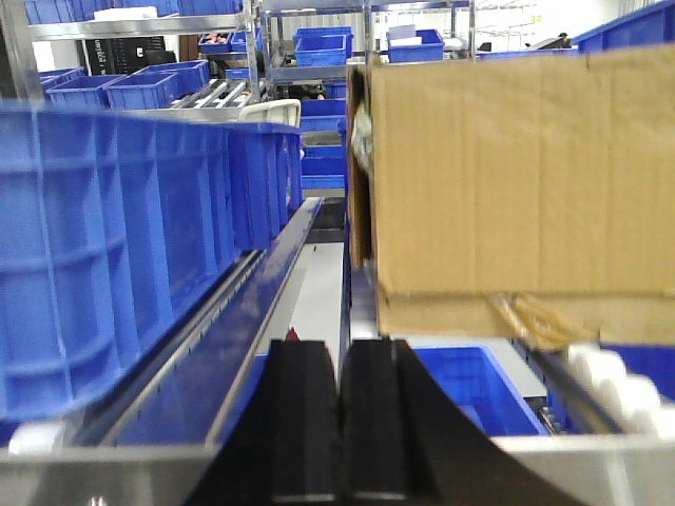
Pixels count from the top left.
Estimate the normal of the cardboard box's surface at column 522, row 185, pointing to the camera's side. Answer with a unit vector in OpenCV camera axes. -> (-0.14, 0.19, -0.97)
